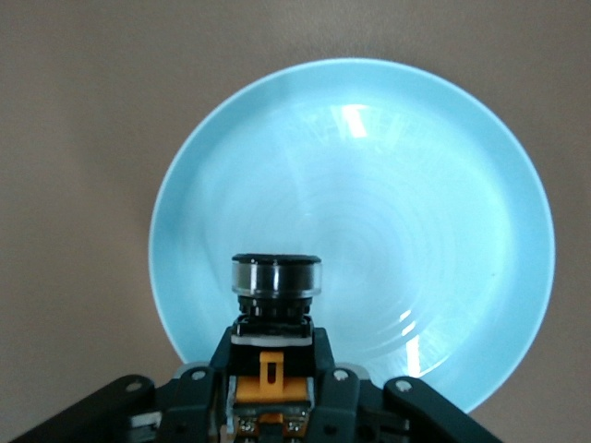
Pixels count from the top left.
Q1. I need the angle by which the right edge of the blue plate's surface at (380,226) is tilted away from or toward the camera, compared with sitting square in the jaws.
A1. toward by 5 deg

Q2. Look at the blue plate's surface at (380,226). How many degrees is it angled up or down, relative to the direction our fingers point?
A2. down by 6 deg

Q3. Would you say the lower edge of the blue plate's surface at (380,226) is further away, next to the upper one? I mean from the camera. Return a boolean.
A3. true

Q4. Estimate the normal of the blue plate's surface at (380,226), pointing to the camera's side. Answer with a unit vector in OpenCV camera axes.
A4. (-0.10, 0.18, -0.98)

